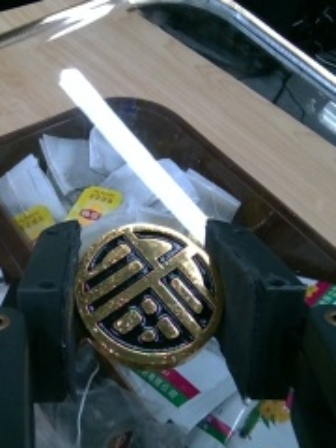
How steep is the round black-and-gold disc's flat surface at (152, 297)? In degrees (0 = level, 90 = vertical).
7 degrees.
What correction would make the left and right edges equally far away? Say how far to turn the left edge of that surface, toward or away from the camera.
Turn it away from the camera by 6 degrees.
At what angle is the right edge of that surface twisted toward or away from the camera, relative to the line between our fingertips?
Toward by 1 degree.
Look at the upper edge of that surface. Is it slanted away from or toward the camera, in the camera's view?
Away.
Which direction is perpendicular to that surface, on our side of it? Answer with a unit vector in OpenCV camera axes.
[0.12, -0.52, -0.85]
